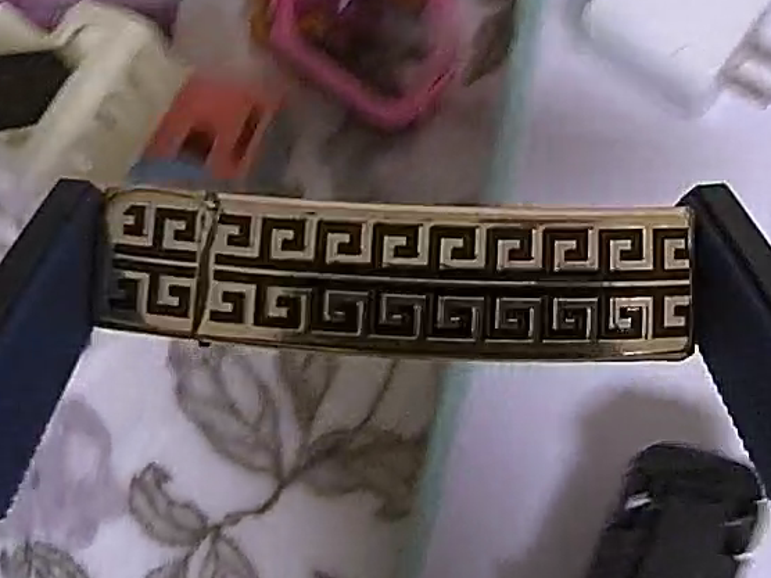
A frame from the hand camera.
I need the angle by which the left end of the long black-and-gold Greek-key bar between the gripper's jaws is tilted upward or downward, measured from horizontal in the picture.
Upward by 4 degrees.
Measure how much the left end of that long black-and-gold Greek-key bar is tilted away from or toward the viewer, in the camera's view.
Away from the viewer by 6 degrees.
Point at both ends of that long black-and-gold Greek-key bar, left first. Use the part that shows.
(98, 247) and (696, 292)
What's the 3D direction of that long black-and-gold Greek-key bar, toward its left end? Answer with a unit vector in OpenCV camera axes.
(-0.99, -0.08, 0.10)
